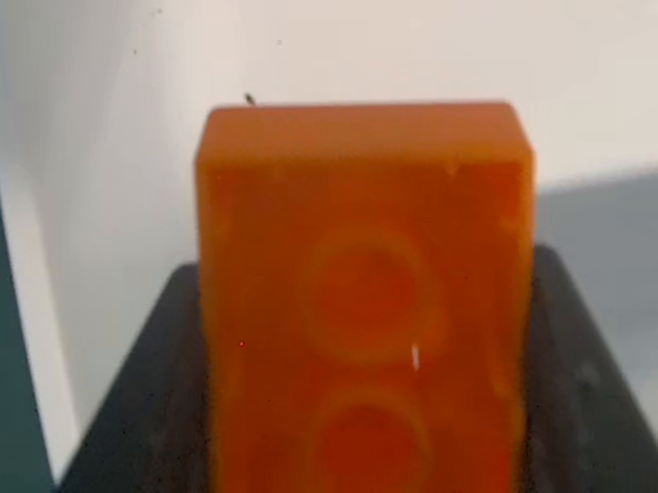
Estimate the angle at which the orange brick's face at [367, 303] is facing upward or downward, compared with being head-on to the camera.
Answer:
downward by 35 deg
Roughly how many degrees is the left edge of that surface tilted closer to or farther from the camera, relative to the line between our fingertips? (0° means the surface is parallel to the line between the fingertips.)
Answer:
farther from the camera by 2 deg
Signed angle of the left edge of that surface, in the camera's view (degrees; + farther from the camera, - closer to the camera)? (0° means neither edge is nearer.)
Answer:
0
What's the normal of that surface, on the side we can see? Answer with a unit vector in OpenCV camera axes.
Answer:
x=-0.04, y=0.53, z=-0.85
